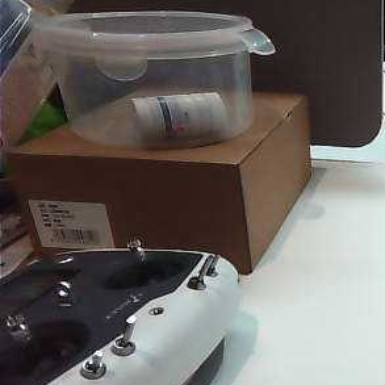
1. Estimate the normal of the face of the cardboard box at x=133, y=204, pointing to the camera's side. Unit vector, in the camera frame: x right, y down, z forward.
x=-0.37, y=0.37, z=-0.85
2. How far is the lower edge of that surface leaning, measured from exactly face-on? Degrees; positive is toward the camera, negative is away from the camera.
-26
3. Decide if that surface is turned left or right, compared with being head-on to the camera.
left
